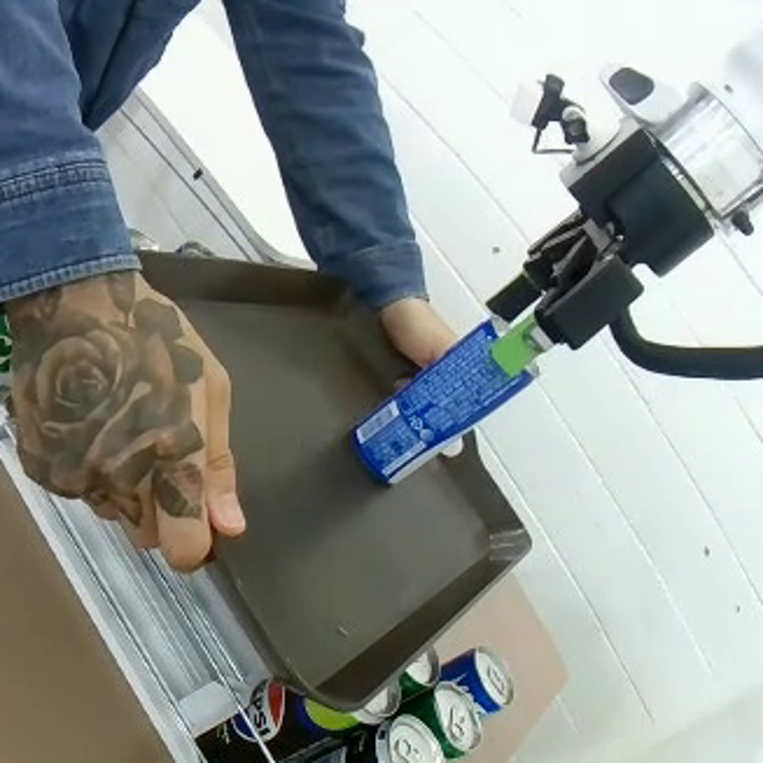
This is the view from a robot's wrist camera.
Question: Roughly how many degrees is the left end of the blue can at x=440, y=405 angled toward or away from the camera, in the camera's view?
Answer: 17 deg away

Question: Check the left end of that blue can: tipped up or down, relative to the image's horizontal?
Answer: Down

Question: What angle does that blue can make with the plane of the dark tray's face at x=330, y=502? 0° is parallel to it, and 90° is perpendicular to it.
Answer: 88 deg

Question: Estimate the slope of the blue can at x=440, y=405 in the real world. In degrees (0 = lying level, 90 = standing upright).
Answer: 87 deg

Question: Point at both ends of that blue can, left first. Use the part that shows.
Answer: x=363, y=463 and x=517, y=348

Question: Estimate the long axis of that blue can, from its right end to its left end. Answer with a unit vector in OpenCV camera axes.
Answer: [-0.74, 0.59, 0.33]

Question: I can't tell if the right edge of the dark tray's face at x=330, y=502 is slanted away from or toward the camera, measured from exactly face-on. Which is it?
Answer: Away

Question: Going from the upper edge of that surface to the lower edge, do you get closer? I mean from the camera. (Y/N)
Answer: Y

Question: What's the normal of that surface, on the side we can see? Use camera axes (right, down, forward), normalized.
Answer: [0.73, -0.58, -0.36]

